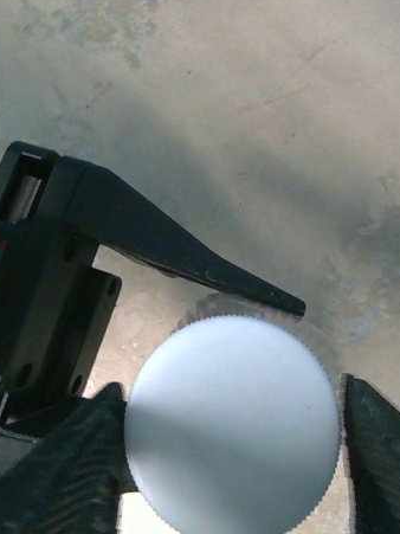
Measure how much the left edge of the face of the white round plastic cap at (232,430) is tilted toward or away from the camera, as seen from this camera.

away by 2°

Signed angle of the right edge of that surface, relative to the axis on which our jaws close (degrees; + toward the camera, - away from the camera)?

2

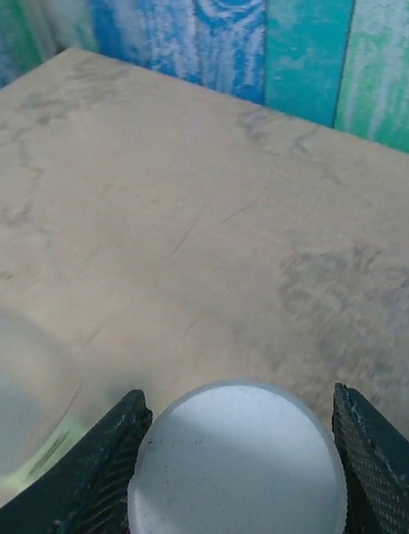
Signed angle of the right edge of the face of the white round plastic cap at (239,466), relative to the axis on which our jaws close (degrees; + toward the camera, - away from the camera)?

4

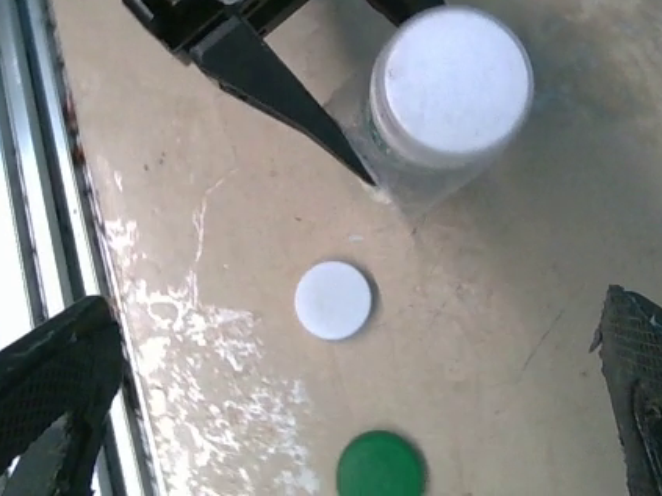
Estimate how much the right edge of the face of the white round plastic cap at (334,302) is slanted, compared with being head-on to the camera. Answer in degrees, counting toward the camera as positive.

2

